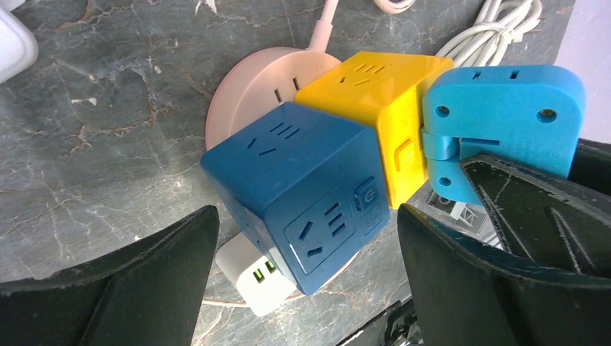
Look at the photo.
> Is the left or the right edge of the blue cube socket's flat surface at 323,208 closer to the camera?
The left edge.
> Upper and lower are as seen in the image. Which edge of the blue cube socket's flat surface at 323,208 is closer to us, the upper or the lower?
The upper edge.
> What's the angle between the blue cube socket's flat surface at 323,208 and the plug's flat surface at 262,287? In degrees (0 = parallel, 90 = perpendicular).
2 degrees.
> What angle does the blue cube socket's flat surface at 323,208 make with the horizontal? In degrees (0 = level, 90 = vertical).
2 degrees.
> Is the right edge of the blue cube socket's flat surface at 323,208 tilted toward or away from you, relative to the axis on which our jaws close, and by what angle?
37 degrees away from me.
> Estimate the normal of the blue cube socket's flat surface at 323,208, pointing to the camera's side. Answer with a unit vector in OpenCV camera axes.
x=0.59, y=0.31, z=-0.75
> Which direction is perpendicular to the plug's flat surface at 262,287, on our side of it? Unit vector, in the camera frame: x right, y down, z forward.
x=0.61, y=0.30, z=-0.73
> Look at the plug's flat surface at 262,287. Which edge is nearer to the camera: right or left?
The left edge.
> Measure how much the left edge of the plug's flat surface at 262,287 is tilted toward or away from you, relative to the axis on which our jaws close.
38 degrees toward me.
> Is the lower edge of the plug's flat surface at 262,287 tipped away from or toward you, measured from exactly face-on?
Away from me.
